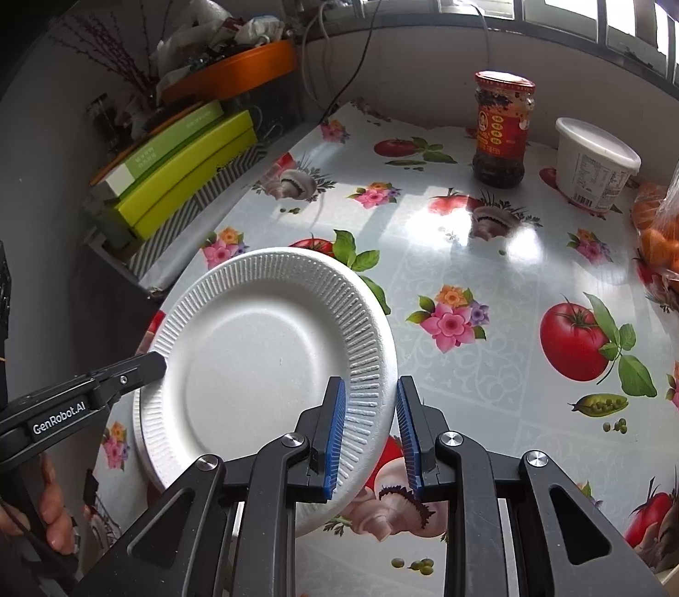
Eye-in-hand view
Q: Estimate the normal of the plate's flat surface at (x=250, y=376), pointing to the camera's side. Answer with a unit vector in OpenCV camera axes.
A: x=-0.27, y=-0.53, z=-0.80
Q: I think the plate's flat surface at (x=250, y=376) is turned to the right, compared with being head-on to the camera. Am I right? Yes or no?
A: No
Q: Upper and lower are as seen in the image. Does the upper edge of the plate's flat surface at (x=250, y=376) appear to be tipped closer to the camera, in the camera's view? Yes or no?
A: No
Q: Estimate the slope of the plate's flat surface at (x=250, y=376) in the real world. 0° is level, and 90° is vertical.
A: 4 degrees
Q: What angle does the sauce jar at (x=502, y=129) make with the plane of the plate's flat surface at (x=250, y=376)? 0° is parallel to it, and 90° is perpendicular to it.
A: 86 degrees
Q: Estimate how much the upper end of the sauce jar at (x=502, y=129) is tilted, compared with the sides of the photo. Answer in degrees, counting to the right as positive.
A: 3
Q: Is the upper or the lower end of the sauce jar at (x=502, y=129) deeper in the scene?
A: Lower
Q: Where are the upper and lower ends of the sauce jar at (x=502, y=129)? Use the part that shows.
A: (x=503, y=72) and (x=497, y=187)
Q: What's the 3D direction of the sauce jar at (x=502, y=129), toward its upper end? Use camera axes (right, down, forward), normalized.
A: x=-0.26, y=-0.59, z=-0.76
